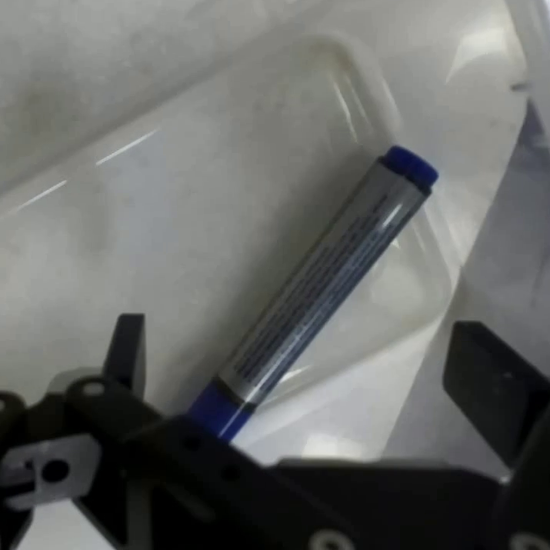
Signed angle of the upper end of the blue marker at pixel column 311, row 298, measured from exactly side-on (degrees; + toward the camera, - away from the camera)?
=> 15
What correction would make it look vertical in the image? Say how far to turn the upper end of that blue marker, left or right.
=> turn it left by 38 deg
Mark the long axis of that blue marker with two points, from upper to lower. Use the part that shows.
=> column 421, row 158 and column 207, row 431
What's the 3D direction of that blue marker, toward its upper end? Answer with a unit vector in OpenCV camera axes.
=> [0.57, -0.78, -0.24]
